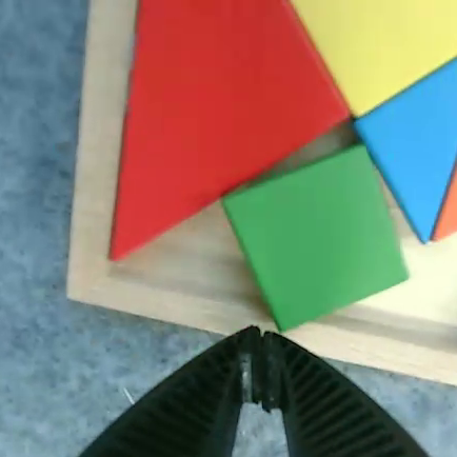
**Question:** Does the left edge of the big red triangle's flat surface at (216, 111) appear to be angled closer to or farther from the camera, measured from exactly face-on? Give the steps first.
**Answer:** Normal (right, down, forward): (-0.17, 0.27, -0.95)
Result: farther from the camera

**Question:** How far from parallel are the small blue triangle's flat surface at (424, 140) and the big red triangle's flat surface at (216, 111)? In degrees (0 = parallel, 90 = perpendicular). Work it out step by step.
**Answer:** Normal (right, down, forward): (-0.14, 0.26, -0.95)
Other normal: (-0.17, 0.27, -0.95)
Result: 2 deg

